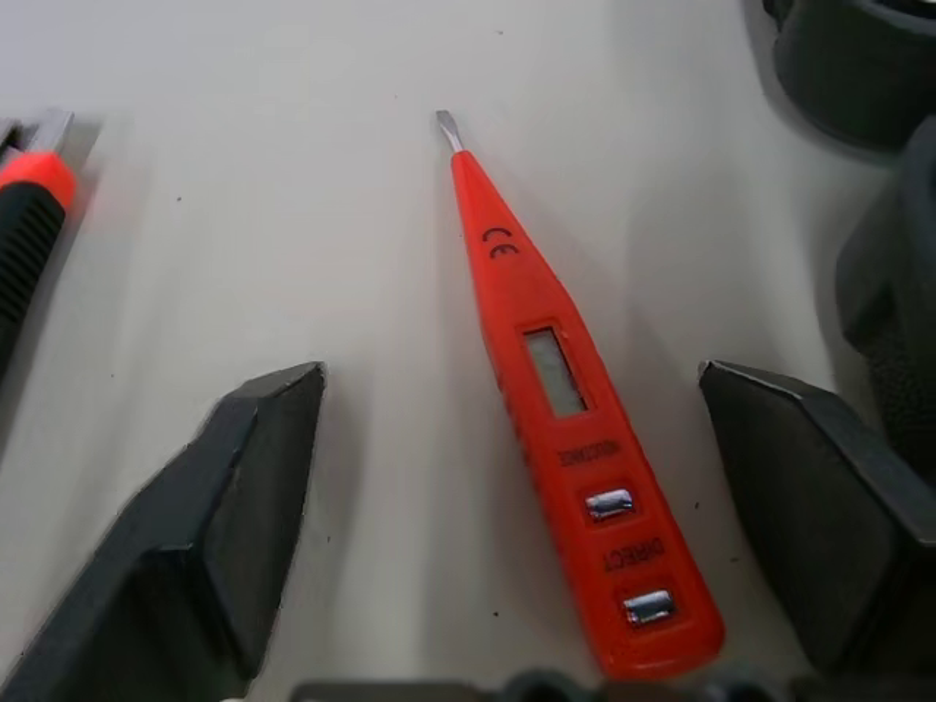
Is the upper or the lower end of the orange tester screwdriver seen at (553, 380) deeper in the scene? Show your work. Ends: lower (672, 676); upper (444, 110)
Axis, upper to lower (right, down, forward): x=0.26, y=0.81, z=-0.52
Result: Upper
